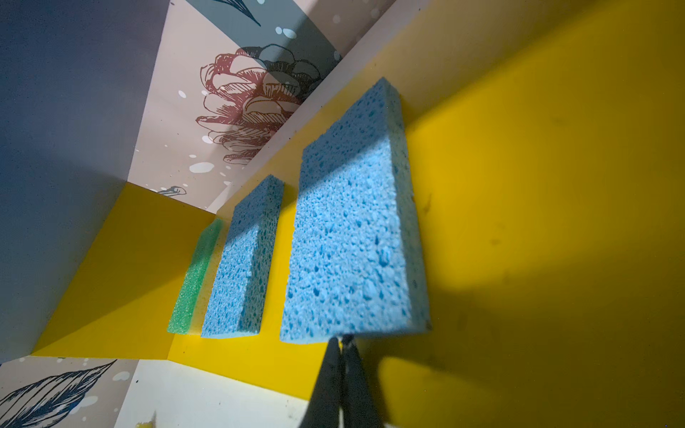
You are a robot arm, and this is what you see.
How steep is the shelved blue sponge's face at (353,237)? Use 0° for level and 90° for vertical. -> 1 degree
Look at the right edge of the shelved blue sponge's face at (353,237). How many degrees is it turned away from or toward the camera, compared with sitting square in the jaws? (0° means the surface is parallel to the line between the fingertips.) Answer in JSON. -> {"direction": "toward", "degrees": 46}
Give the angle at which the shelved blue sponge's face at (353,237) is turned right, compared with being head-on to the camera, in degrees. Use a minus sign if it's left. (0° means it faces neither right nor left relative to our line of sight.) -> -45
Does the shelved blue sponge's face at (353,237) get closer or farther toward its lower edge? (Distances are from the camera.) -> closer
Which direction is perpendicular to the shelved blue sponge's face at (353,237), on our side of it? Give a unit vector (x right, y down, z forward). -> (-0.71, -0.34, -0.62)
